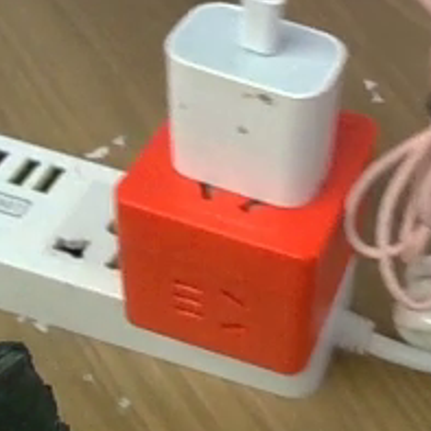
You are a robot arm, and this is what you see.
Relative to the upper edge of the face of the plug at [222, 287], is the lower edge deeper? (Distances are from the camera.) yep
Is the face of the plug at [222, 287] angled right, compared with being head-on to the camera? nope
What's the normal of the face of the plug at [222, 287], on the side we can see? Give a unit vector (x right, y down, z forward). [-0.40, 0.67, -0.62]
